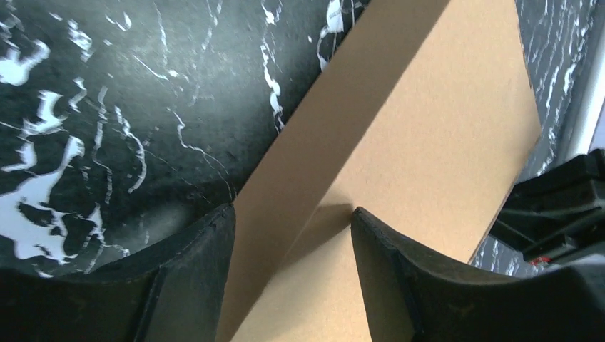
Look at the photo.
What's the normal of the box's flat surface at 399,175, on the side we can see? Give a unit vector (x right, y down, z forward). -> [0.58, 0.27, -0.77]
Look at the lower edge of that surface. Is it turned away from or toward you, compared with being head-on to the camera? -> away
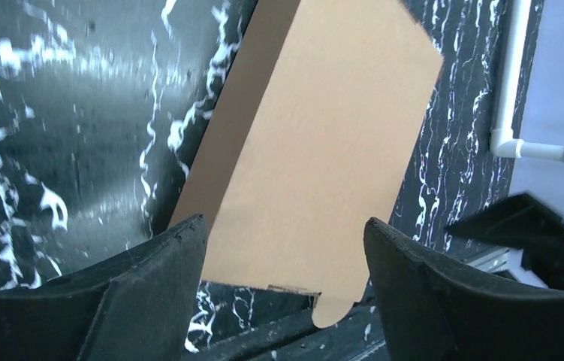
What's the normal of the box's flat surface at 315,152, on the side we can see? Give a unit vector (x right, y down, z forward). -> [0.60, 0.17, -0.78]
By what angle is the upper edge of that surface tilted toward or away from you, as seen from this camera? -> toward by 8 degrees
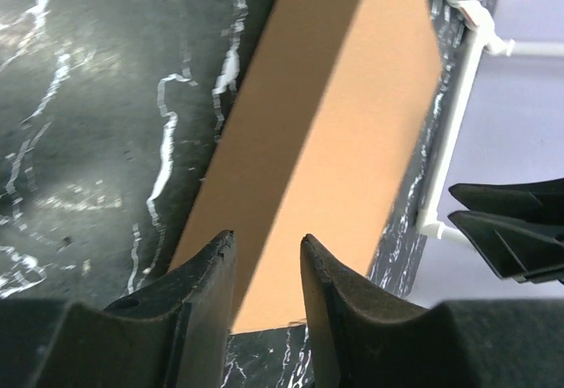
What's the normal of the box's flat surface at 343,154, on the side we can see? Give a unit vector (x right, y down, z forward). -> [0.79, 0.28, -0.55]
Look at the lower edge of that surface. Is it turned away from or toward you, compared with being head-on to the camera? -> away
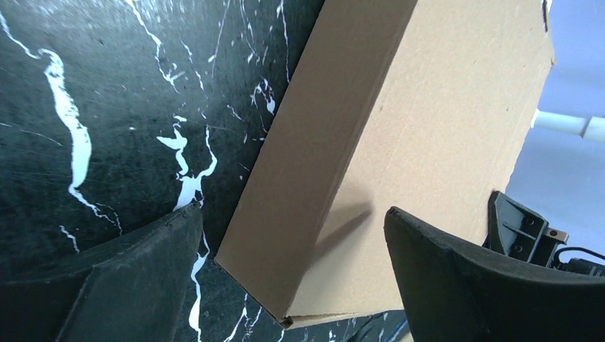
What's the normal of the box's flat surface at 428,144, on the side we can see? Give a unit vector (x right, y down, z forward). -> [0.67, 0.25, -0.70]
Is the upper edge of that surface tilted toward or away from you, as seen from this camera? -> toward
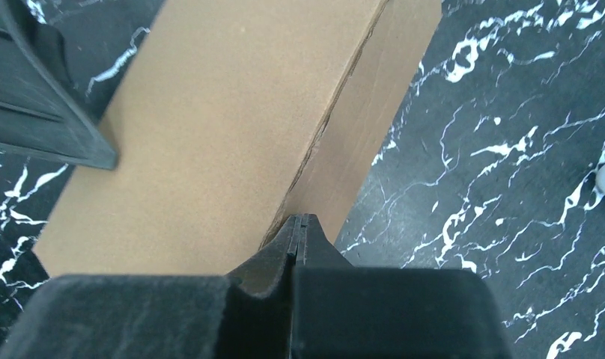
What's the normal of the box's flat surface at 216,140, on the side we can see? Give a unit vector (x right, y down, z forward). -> [-0.48, -0.19, -0.86]
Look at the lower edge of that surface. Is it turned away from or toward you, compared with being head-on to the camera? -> toward
